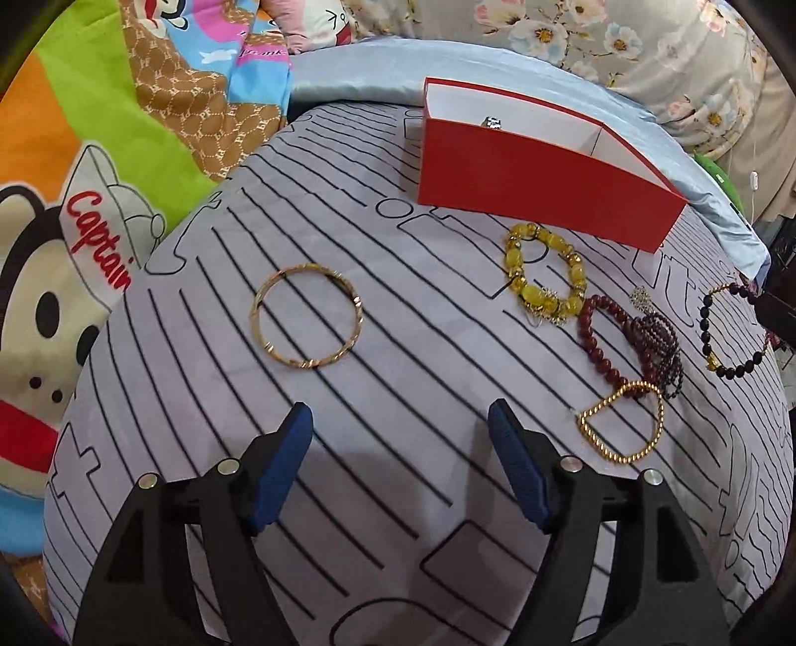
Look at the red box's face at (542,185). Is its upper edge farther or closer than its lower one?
Closer
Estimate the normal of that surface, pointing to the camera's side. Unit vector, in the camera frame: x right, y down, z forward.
(-0.08, 0.84, -0.53)
